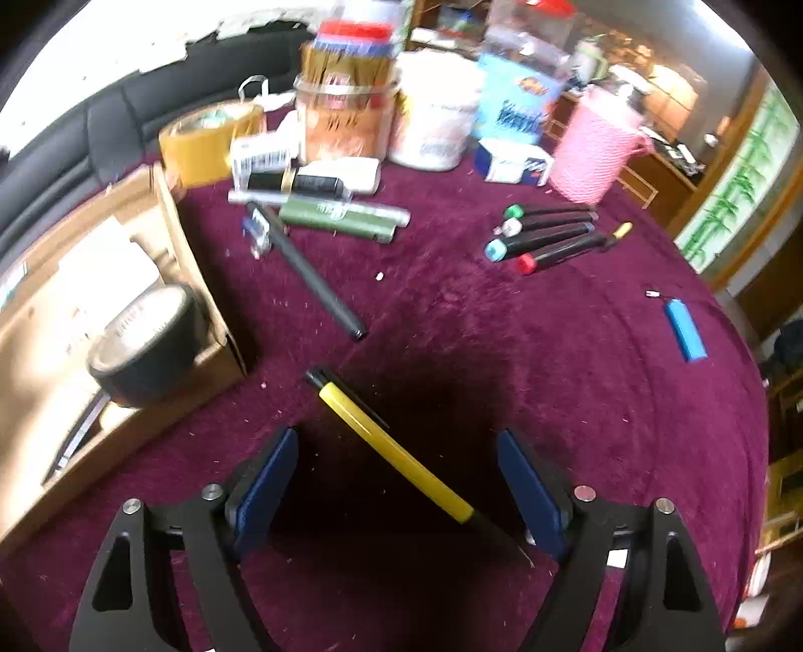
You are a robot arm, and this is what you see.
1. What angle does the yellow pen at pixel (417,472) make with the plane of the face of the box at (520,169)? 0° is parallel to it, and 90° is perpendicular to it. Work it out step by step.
Ends: right (533,563); left (308,370)
Axis, left to right (right, down, forward): x=0.74, y=0.65, z=-0.17
Other normal: x=0.26, y=0.80, z=-0.55
Result: 53°.
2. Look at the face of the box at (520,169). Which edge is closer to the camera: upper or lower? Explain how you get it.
Normal (right, down, forward): x=0.26, y=0.80, z=-0.55
Result: The upper edge.
